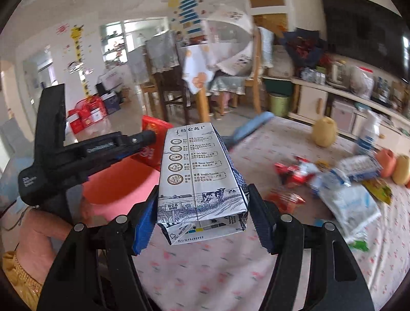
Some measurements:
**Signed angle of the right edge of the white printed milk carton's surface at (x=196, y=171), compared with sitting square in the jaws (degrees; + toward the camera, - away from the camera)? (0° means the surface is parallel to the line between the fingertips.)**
3

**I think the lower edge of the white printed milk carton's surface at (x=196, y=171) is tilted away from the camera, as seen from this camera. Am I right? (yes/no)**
no

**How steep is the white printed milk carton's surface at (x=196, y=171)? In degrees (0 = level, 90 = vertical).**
4 deg

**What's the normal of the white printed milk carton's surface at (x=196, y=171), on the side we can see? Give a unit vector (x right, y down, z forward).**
(-0.06, -0.81, -0.59)

